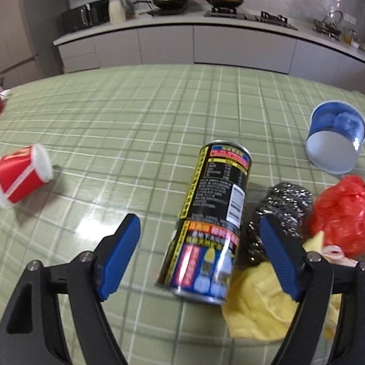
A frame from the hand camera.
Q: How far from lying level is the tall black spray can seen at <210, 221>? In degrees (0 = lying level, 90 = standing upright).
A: 1°.
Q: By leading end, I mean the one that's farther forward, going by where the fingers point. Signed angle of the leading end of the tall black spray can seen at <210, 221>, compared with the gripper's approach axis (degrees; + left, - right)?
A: -17
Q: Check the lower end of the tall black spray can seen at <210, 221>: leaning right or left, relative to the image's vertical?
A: Left.
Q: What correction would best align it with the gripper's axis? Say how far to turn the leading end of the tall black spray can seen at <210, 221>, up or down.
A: Turn it down by 35°.
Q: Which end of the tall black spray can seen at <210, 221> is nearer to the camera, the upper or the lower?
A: The lower end.
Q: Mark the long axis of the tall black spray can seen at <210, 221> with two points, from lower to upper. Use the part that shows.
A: <190, 300> and <227, 141>
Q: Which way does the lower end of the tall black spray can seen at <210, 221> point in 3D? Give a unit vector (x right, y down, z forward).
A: [-0.28, 0.80, -0.53]
